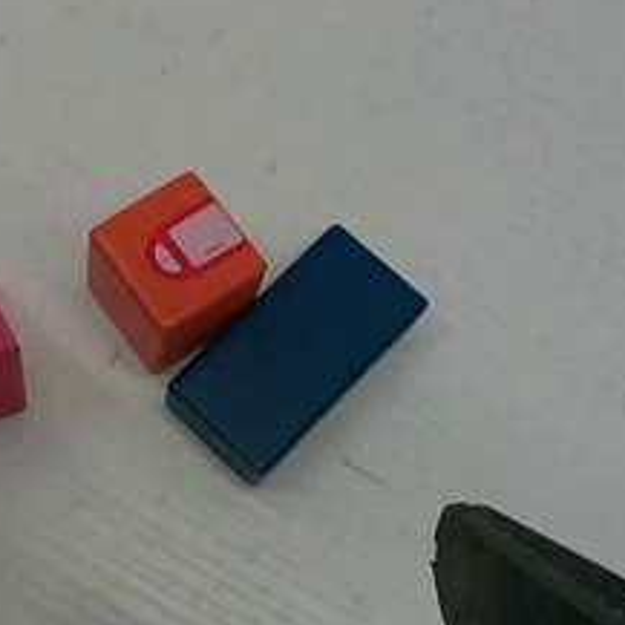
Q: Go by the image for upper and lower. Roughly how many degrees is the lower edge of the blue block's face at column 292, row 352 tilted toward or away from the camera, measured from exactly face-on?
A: 21° toward
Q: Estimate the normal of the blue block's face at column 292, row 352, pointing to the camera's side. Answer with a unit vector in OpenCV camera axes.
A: x=0.20, y=-0.38, z=-0.90
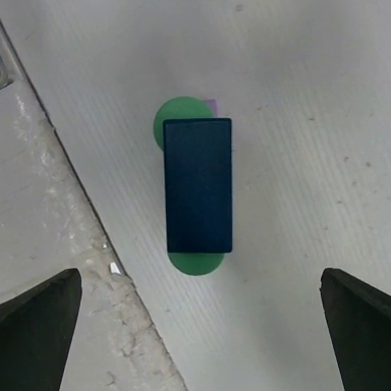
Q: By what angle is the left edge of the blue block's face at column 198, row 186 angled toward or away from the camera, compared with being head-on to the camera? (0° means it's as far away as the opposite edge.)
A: 3° away
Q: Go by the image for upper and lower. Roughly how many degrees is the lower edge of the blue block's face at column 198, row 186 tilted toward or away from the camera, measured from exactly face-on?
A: 4° away
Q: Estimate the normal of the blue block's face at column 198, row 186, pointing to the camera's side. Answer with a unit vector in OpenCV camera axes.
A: x=-0.06, y=0.08, z=-0.99
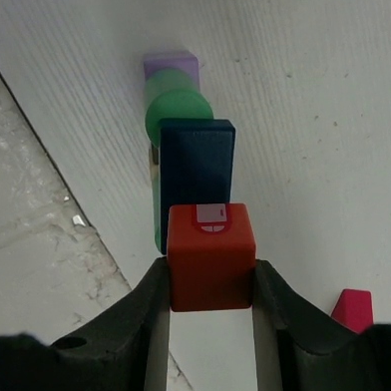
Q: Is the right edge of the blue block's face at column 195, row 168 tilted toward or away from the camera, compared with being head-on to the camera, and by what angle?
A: 8° away
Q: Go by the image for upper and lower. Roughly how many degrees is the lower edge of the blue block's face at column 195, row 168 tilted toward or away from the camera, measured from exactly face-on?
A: 22° away
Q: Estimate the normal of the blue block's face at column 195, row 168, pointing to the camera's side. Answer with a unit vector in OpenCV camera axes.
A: x=0.12, y=0.43, z=-0.90
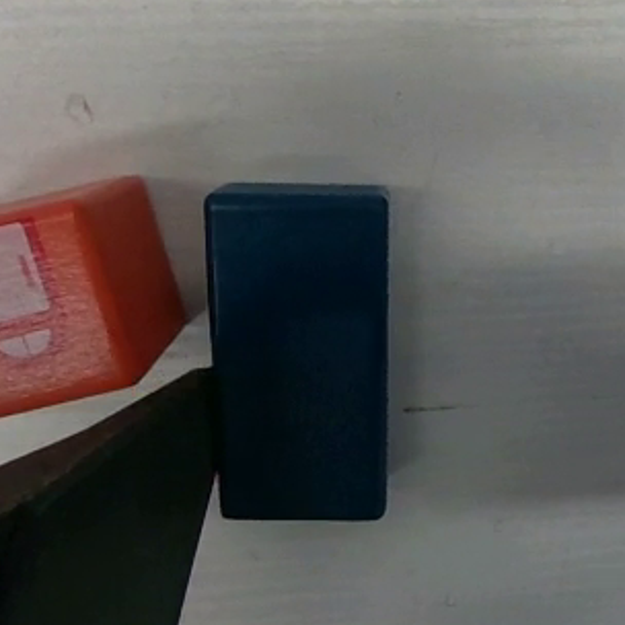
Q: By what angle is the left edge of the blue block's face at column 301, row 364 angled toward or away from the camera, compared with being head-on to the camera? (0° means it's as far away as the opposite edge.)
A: 8° away
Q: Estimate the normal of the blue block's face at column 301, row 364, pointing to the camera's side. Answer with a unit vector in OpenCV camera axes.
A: x=-0.12, y=0.27, z=-0.96
